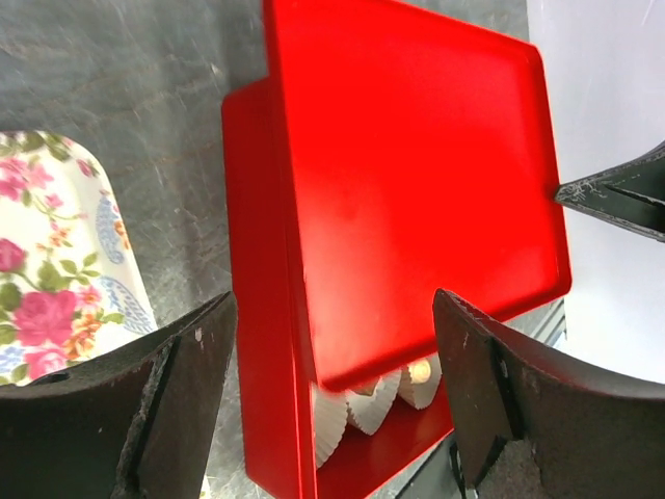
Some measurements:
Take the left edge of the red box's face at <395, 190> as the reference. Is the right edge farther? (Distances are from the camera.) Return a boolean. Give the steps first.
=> Normal (right, down, forward): x=0.56, y=-0.05, z=-0.83
Result: True
